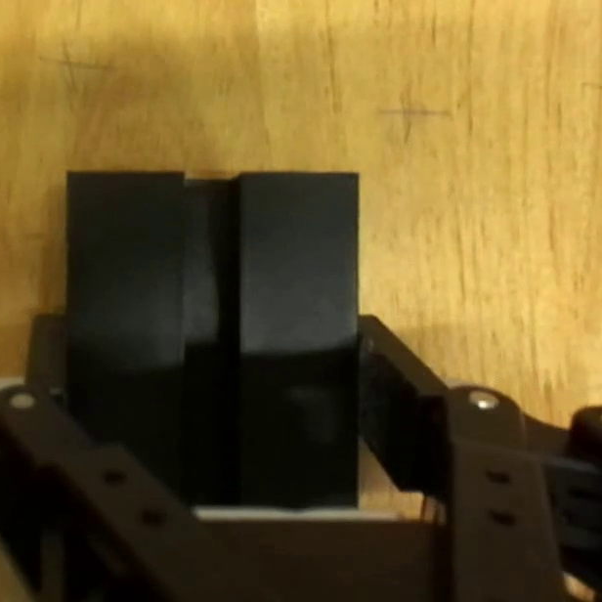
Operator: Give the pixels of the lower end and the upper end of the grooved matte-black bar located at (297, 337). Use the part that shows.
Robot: (291, 508) and (304, 173)
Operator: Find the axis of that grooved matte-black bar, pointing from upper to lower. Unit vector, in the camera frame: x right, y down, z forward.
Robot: [-0.05, 1.00, 0.05]
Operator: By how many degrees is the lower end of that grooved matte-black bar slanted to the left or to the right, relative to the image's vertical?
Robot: 2 degrees left
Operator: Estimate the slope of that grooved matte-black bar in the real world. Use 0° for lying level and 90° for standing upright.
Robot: 1 degree
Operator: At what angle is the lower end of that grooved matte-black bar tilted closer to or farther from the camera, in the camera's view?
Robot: 6 degrees farther
